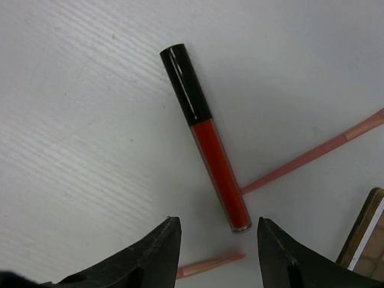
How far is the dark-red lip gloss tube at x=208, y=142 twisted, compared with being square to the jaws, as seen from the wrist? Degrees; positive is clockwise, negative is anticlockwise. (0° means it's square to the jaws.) -22
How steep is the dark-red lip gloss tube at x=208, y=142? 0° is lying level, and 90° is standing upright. 2°.
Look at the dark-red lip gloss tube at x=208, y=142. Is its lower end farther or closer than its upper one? Farther.
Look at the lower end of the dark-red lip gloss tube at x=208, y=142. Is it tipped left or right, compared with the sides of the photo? Right.
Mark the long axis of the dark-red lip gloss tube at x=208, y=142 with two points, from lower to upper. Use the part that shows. x=243, y=231 and x=171, y=46
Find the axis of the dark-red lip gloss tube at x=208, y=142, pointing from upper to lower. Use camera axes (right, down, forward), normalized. (0.37, 0.91, 0.17)
